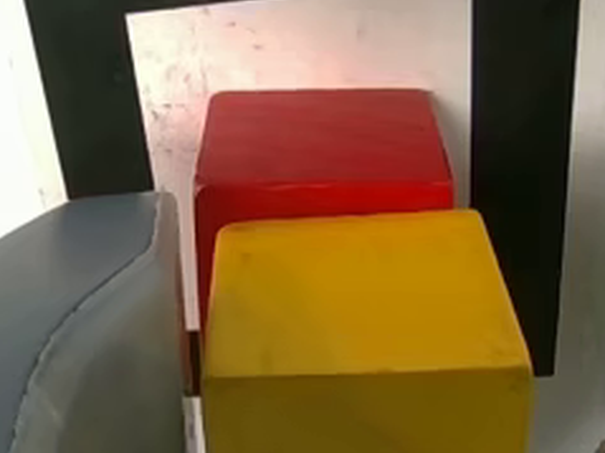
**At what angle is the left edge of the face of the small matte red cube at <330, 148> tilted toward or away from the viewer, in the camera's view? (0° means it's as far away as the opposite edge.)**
0°

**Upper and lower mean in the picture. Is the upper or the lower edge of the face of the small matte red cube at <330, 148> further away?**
the upper edge

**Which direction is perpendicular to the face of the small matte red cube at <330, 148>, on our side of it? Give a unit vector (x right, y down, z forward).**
[-0.01, -0.87, -0.49]

